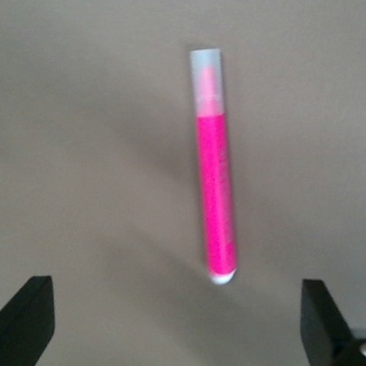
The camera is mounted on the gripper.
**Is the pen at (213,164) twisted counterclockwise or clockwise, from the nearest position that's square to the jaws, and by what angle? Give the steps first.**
Ends: lower (221,284); upper (205,49)
Axis, upper to lower (right, down, forward): (0.08, 0.96, 0.26)
Fingers: (0.05, -0.23, 0.97)
Result: CCW by 3 degrees

